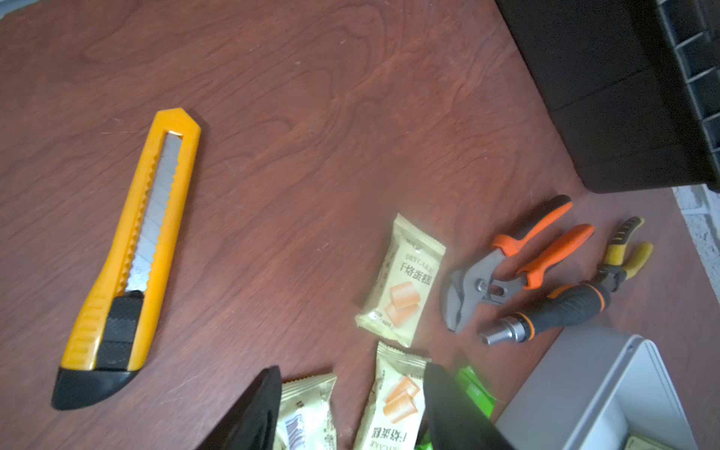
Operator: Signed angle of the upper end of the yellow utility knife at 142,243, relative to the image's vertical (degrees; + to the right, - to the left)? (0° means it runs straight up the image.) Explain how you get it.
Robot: Ends: upper 185,110; lower 89,408
Result: 18
